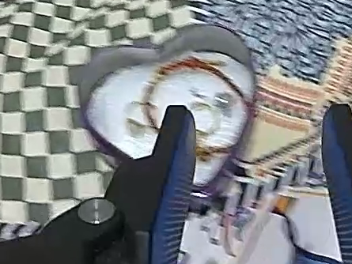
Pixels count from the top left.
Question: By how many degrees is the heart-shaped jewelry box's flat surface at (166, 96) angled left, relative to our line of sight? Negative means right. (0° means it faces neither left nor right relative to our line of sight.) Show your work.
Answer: Normal (right, down, forward): (-0.12, -0.51, -0.85)
Result: 9

